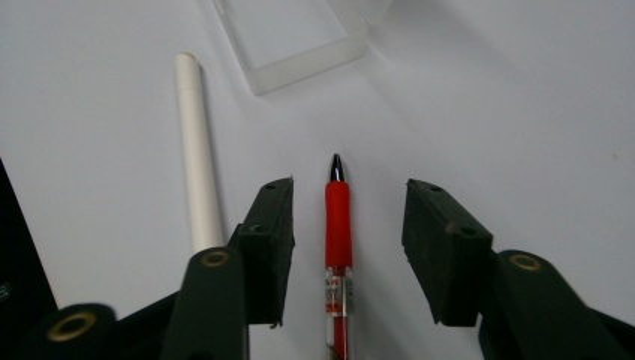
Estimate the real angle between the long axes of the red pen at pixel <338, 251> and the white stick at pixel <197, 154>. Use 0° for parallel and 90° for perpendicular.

13 degrees

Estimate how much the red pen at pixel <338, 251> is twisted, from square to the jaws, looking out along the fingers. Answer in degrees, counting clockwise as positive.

0

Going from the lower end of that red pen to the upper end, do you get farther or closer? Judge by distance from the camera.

Farther

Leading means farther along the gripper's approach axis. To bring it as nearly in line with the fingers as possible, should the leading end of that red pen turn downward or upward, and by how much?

Turn it 52 degrees down

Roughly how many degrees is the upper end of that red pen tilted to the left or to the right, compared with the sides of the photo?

1 degree left

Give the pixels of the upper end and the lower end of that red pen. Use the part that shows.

<335, 155> and <340, 359>

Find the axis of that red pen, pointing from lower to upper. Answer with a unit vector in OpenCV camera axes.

[0.00, -0.94, 0.35]

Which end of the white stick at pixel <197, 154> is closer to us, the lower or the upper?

Lower

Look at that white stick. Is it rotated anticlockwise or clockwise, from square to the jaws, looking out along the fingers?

Anticlockwise

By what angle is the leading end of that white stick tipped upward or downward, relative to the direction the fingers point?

51 degrees up

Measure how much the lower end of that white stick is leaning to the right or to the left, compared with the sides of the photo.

6 degrees right

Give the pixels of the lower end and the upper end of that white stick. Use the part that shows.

<208, 250> and <186, 53>

